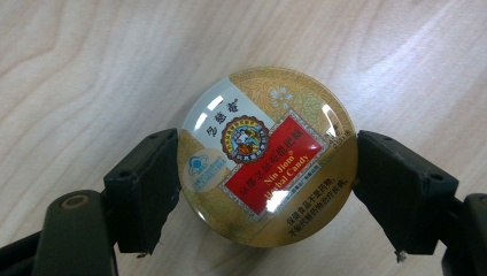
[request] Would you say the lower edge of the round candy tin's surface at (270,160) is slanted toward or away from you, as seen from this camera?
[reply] away
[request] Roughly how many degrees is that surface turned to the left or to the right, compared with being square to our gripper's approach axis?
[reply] 0°
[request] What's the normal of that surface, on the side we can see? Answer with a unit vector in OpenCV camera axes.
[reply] x=0.01, y=0.08, z=-1.00
